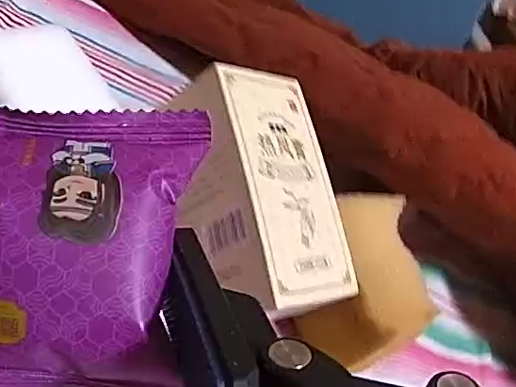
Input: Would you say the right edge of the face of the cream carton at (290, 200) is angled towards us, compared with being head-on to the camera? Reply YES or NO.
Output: NO
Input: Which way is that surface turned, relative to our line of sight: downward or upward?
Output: Up
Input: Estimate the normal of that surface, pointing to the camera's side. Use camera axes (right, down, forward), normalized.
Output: (0.68, -0.36, -0.64)
